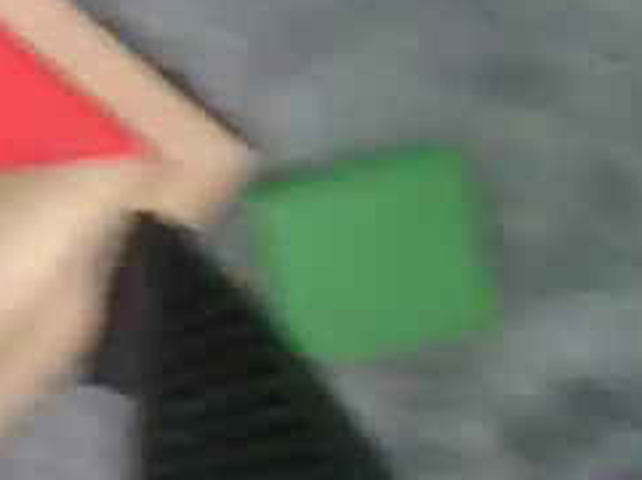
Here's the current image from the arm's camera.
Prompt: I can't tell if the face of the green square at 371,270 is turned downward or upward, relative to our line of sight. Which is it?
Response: Down.

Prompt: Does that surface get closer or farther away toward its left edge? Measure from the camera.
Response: Closer.

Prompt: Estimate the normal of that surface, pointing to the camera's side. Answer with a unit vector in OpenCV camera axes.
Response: [0.22, 0.36, -0.90]

